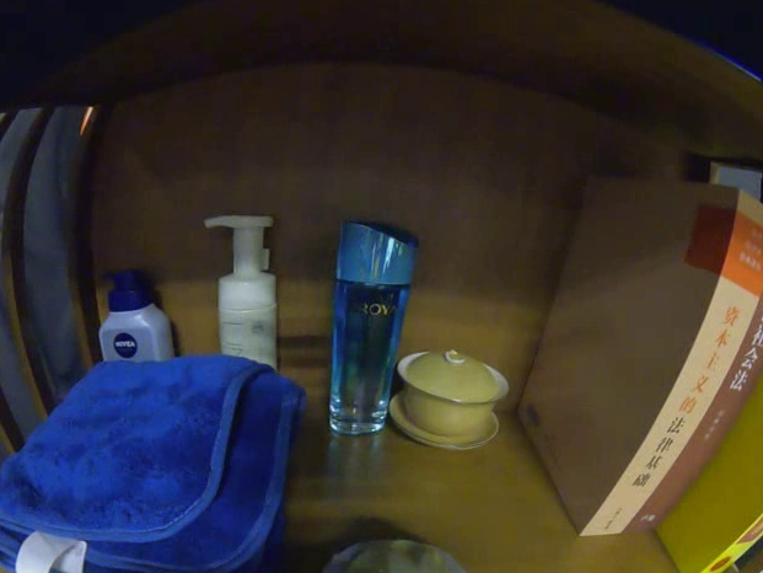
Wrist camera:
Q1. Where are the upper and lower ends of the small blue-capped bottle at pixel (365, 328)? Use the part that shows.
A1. (374, 222) and (358, 435)

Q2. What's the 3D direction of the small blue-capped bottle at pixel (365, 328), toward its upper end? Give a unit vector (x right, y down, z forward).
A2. (0.08, -0.98, -0.21)

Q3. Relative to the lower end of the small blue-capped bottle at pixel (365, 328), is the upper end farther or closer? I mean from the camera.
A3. Closer

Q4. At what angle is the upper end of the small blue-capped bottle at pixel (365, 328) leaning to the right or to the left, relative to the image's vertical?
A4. To the right by 4°

